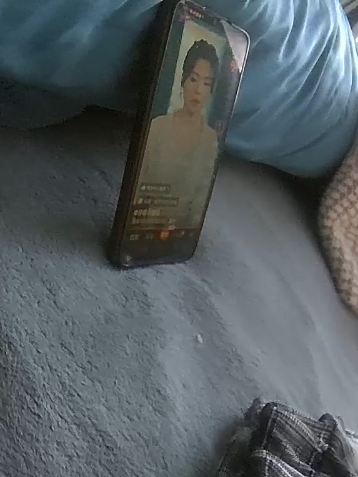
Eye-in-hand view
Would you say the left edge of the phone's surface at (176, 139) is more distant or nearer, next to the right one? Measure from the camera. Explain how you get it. Normal (right, down, forward): [0.75, 0.34, -0.57]
Result: nearer
